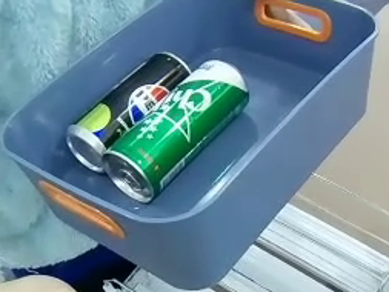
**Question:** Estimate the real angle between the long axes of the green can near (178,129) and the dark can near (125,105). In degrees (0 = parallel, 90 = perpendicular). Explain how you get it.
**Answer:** Ends: left (119,188); right (239,71)
Axis, right to left (right, down, forward): (-0.61, 0.63, -0.47)
Other ends: right (179,57); left (72,154)
Other axis, left to right: (0.60, -0.62, 0.49)
Result: 1 deg

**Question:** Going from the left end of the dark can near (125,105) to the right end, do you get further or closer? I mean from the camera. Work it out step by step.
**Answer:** Ends: right (179,57); left (72,154)
Axis, left to right (right, down, forward): (0.60, -0.62, 0.49)
Result: Further

